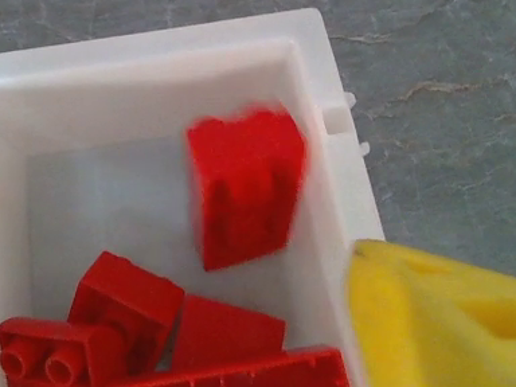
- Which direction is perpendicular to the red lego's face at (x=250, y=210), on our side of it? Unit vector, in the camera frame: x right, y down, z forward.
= (0.32, 0.82, -0.47)
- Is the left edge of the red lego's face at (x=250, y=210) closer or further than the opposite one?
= Closer
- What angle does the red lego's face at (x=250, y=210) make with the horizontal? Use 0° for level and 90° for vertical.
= 71°
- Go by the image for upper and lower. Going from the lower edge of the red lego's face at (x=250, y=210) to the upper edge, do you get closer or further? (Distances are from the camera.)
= Closer
